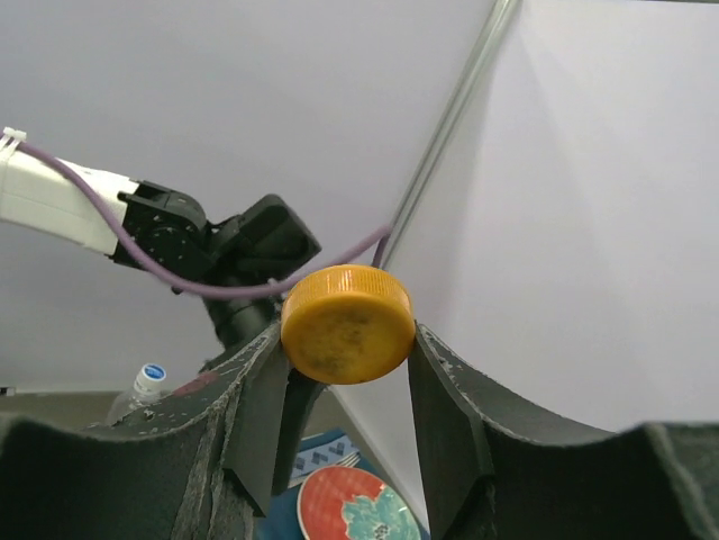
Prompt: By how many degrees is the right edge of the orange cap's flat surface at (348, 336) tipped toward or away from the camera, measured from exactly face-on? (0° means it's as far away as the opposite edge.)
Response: 0 deg

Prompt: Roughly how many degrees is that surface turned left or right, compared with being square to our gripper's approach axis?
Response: 1 deg right

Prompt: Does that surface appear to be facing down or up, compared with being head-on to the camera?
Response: down

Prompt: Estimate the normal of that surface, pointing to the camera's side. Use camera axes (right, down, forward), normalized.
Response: [0.02, 0.49, -0.87]

